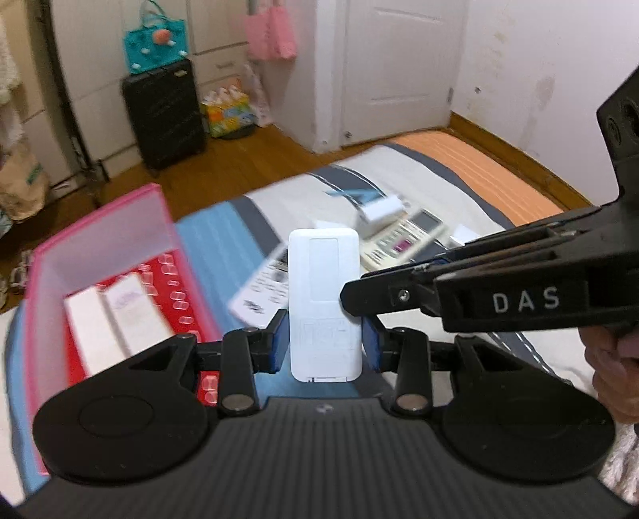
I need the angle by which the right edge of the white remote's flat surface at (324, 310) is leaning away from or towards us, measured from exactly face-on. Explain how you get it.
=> Normal (right, down, forward): x=0.00, y=-0.16, z=-0.99
Result: Away from us by 1 deg
